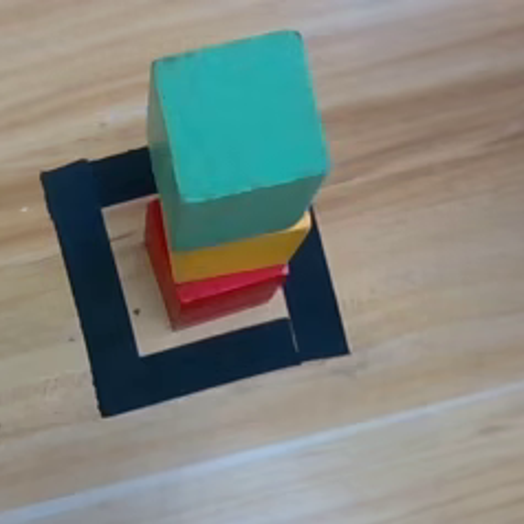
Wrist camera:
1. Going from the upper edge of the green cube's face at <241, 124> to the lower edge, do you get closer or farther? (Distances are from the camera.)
Closer
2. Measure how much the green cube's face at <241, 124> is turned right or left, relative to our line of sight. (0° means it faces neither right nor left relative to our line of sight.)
Right by 8 deg
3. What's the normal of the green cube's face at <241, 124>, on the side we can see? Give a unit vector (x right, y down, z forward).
[0.16, -0.29, -0.94]
